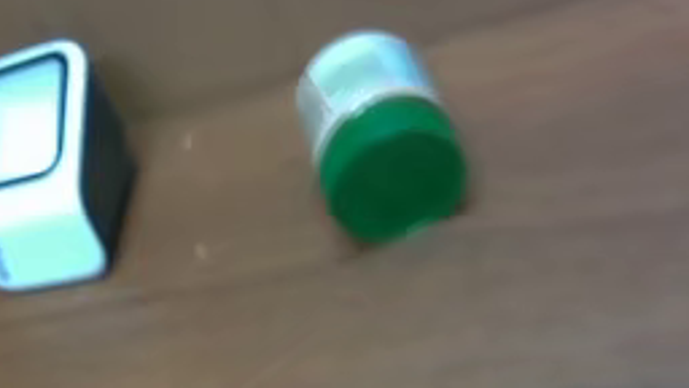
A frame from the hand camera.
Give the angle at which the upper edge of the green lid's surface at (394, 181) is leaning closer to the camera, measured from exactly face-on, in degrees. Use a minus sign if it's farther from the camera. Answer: 43
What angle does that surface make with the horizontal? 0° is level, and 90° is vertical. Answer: 87 deg
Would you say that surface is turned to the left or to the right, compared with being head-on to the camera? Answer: right
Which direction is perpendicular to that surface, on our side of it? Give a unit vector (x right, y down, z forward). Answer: x=0.20, y=0.67, z=-0.72
